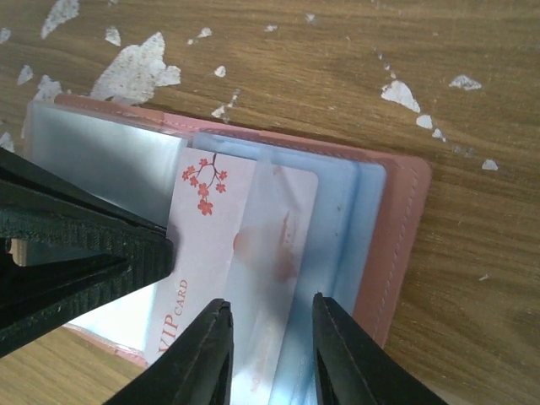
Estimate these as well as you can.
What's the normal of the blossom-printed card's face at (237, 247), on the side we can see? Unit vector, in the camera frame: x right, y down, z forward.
[-0.31, 0.02, -0.95]
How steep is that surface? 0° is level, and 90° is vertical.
2 degrees.
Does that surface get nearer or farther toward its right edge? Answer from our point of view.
Nearer.
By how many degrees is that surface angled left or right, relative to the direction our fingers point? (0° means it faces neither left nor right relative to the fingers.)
19 degrees left.
